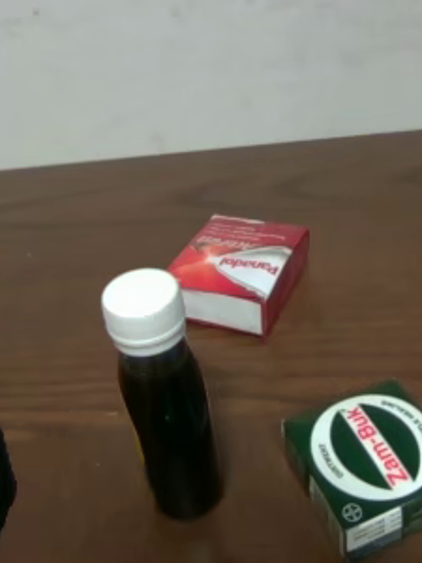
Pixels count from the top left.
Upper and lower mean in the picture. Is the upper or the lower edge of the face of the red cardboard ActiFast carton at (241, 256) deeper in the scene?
The upper edge

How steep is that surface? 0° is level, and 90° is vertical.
1°

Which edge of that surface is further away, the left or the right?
The left edge

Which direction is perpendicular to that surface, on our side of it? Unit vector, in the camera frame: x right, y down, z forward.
(-0.12, -0.80, -0.59)

